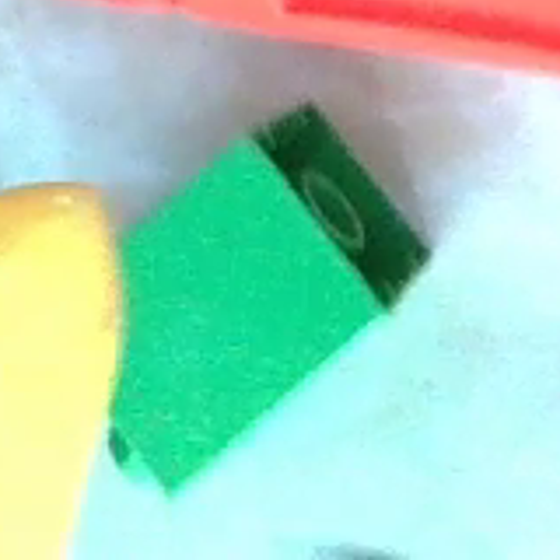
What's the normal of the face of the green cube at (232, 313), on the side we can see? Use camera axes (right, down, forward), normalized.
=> [-0.26, 0.23, -0.94]
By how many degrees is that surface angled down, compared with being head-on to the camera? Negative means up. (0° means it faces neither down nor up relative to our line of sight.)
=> 15
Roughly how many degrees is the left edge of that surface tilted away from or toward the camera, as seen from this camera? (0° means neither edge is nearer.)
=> 17 degrees away
